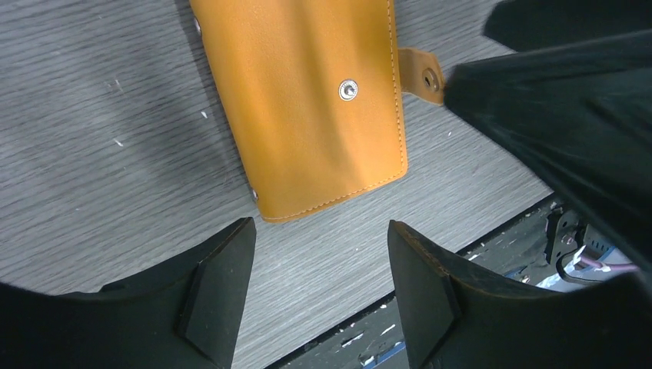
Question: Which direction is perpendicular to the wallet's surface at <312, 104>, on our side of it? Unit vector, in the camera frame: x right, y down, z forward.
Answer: x=0.35, y=0.43, z=-0.83

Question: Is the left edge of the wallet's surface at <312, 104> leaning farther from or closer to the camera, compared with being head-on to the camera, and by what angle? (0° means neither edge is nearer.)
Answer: 19 degrees closer to the camera

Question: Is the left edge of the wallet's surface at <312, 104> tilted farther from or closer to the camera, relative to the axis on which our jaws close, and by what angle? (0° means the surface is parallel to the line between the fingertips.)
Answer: 20 degrees closer to the camera

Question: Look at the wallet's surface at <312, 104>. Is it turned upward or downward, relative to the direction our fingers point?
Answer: upward

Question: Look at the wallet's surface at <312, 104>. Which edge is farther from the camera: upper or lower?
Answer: the lower edge

